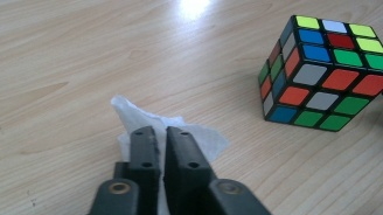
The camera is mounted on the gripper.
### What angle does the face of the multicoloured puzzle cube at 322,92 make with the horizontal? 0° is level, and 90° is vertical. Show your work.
Normal (right, down, forward): x=-0.06, y=0.67, z=-0.74
Up: x=0.19, y=-0.68, z=-0.70
Result: 87°

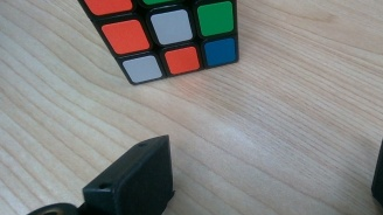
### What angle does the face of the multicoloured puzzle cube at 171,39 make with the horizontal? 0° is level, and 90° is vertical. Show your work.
Normal (right, down, forward): x=0.16, y=0.77, z=-0.61
Up: x=-0.19, y=-0.57, z=-0.80
Result: 89°

